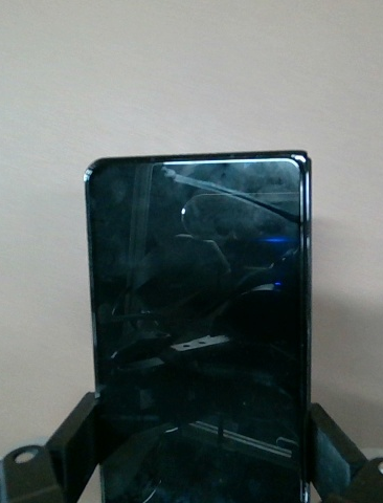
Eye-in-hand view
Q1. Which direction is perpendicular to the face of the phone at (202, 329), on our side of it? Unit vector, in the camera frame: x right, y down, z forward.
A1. [-0.21, 0.09, -0.97]

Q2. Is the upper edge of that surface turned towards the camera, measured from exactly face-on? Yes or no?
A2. Yes.

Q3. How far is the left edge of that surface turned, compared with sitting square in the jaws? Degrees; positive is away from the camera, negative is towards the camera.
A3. 6

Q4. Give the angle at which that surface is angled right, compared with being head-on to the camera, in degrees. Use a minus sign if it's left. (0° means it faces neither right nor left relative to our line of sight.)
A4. -11

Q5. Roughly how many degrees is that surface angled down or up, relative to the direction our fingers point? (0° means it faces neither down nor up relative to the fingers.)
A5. Down by 1 deg.

